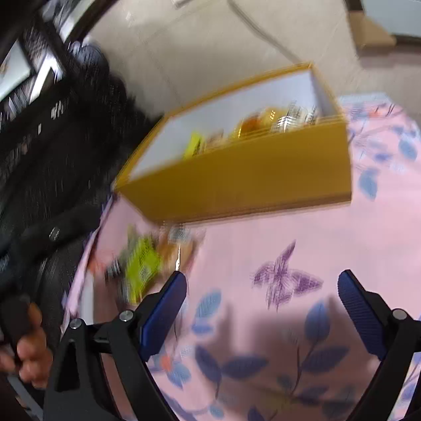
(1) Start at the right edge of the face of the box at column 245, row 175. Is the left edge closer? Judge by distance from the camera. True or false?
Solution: false
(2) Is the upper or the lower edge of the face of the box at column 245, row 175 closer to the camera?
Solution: the upper edge
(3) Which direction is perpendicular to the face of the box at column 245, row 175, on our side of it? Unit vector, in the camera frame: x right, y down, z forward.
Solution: x=-0.22, y=0.82, z=-0.54
